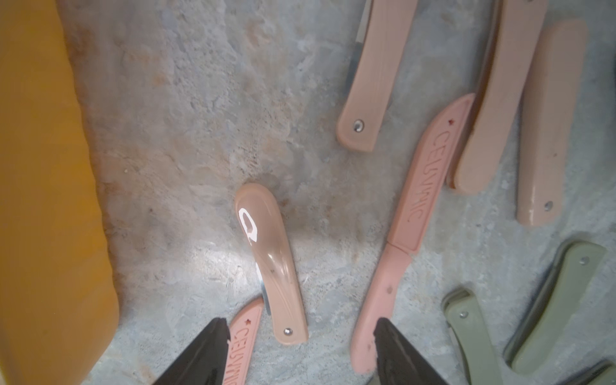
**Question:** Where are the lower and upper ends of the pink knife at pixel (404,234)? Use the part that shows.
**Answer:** (351,368) and (459,92)

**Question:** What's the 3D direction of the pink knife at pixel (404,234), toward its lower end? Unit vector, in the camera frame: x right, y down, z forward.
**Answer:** [-0.30, 0.94, 0.13]

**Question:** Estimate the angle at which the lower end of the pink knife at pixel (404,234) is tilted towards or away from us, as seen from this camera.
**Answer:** 11° away from us

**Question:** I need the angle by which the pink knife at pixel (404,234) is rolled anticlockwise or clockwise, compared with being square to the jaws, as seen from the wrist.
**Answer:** 18° clockwise

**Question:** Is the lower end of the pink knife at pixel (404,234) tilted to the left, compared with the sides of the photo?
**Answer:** yep

